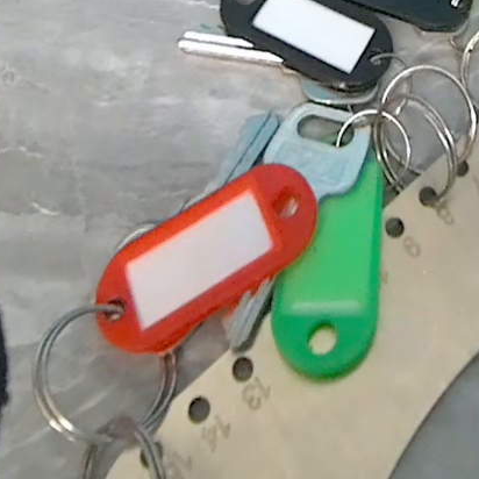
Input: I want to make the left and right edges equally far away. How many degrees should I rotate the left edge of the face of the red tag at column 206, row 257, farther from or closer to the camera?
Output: turn it 18° closer to the camera
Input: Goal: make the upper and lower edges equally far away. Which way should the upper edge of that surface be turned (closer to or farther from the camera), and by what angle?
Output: turn it 19° closer to the camera
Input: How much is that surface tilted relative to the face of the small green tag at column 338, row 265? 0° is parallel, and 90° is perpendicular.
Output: 10°
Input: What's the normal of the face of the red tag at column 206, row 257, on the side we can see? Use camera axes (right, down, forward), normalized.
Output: (-0.26, -0.32, -0.91)
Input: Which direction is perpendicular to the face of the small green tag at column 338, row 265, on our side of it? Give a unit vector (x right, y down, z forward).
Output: (-0.14, -0.45, -0.88)
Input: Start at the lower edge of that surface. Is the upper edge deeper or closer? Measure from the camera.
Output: deeper
